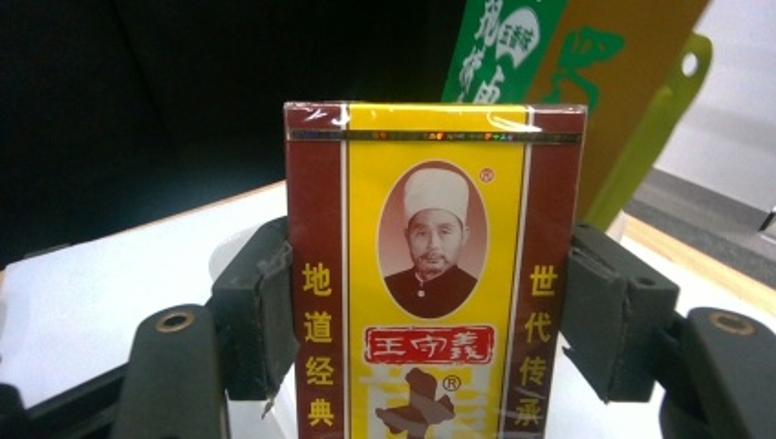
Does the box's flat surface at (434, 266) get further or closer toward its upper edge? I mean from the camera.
Closer
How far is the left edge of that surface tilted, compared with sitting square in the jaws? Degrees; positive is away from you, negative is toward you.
0
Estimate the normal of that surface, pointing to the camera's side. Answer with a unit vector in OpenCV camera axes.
x=0.01, y=0.24, z=-0.97
